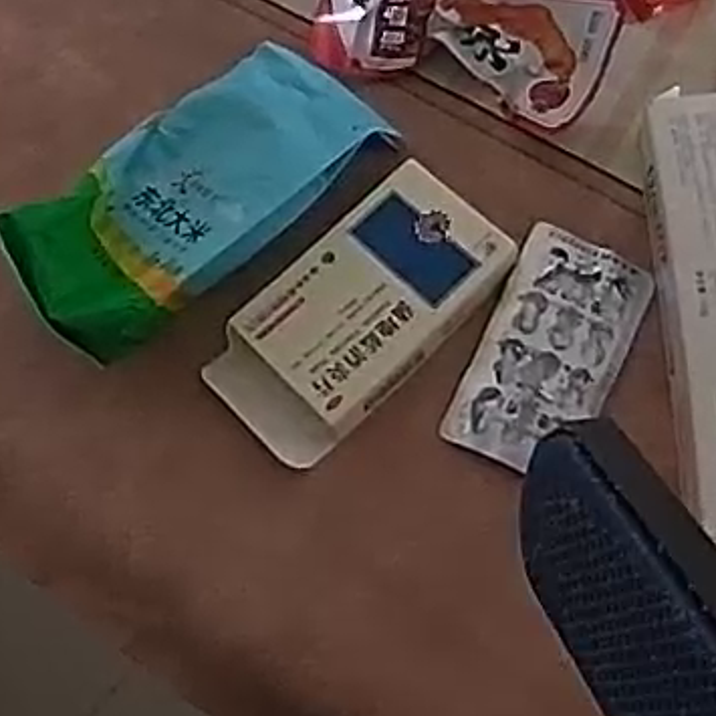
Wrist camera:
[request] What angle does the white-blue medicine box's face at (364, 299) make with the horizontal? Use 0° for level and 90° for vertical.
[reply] 1°
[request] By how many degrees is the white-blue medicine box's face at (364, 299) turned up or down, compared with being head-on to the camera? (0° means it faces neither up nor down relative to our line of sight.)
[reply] Up by 25°
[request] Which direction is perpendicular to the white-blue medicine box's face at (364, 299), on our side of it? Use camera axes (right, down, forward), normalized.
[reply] (-0.06, -0.37, -0.93)
